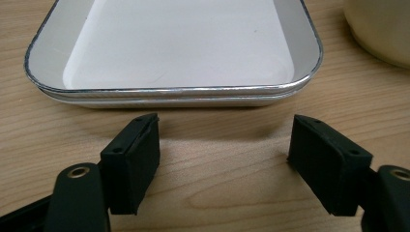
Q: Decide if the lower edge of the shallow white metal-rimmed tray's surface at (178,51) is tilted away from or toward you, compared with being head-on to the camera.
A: toward
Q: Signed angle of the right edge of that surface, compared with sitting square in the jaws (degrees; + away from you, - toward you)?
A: 0
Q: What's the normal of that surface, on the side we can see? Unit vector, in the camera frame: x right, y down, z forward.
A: x=0.00, y=-0.49, z=-0.87
